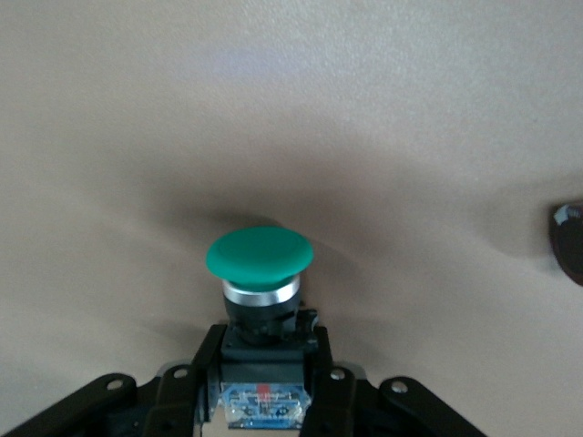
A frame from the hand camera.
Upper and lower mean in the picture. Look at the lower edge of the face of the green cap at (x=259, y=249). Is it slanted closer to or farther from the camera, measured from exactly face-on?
Closer.
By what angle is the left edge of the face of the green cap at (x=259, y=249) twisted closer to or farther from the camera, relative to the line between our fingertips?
2° closer.
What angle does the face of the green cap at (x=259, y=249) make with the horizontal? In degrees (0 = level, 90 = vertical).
76°.
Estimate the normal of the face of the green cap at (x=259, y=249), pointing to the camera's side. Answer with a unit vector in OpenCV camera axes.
x=0.03, y=-0.85, z=-0.52
